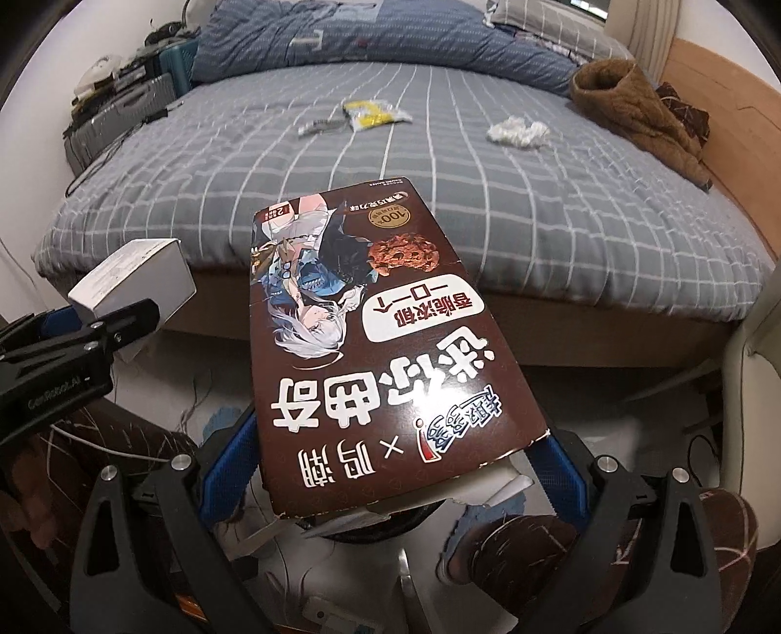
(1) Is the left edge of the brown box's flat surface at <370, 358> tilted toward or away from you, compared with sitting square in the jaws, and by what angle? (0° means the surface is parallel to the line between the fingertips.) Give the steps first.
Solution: Normal (right, down, forward): [-0.07, -0.54, -0.84]
Line between the fingertips: [1.00, 0.00, -0.02]
Result: away from me by 3°
